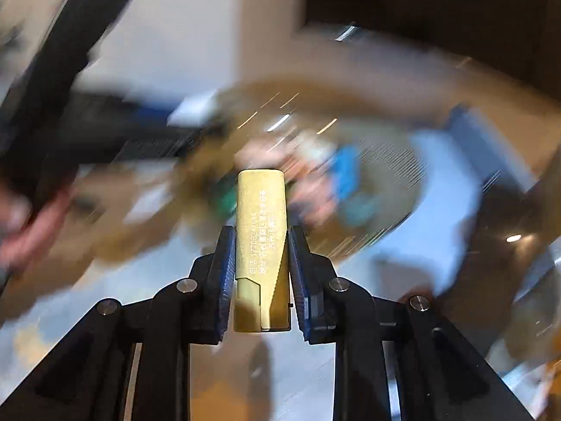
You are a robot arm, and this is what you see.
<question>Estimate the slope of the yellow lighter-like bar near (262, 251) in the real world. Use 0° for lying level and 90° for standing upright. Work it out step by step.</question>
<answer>Ends: upper (261, 169); lower (263, 332)
Axis, lower to upper (right, down, forward): x=-0.05, y=-0.91, z=0.41
Up: x=0.11, y=-0.61, z=-0.78
Result: 13°.</answer>
